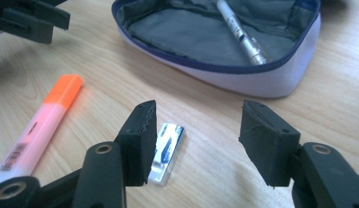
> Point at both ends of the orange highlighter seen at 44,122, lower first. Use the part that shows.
6,183 and 74,73
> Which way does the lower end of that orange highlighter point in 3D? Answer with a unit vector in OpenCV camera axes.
x=-0.11, y=0.80, z=-0.58
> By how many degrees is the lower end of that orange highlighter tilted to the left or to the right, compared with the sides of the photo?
32 deg to the left
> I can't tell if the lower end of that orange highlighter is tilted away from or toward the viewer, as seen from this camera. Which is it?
toward the viewer
